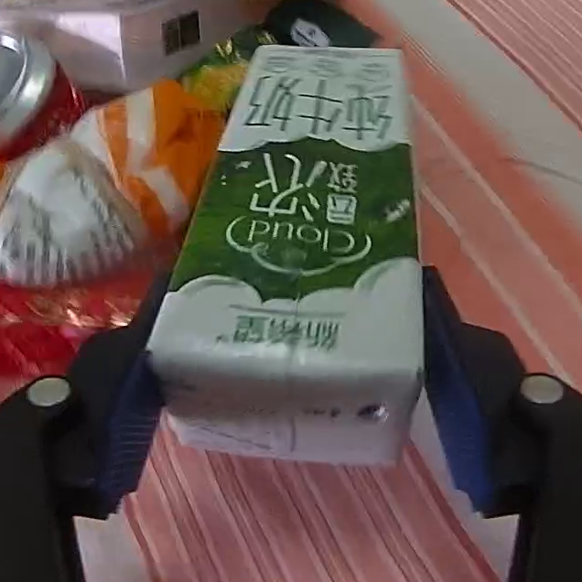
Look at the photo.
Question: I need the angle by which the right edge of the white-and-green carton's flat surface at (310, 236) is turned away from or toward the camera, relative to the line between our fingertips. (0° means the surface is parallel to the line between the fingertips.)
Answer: 2° toward the camera.

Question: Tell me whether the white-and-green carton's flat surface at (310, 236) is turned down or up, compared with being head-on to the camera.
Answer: Up.

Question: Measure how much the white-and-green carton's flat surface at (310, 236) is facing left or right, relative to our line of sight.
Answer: 0°.

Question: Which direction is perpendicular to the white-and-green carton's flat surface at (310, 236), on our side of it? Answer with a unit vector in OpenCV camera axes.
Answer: [-0.03, -0.56, -0.83]

